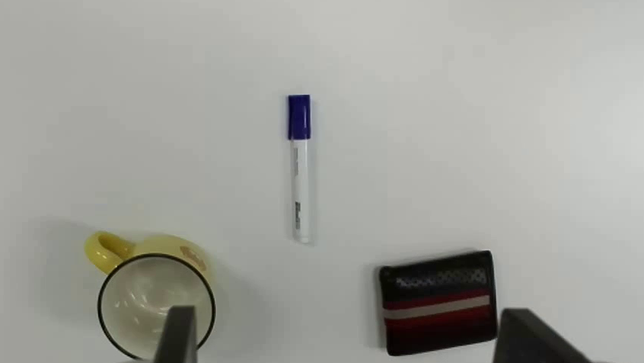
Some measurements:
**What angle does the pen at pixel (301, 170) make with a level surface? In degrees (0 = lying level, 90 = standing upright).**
2°.

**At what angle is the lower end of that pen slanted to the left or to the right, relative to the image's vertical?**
Right by 2°.

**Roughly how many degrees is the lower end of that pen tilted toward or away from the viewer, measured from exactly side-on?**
Away by 11°.

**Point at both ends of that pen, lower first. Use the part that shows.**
(303, 243) and (298, 95)

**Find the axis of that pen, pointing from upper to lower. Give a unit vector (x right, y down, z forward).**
x=0.03, y=0.98, z=0.20

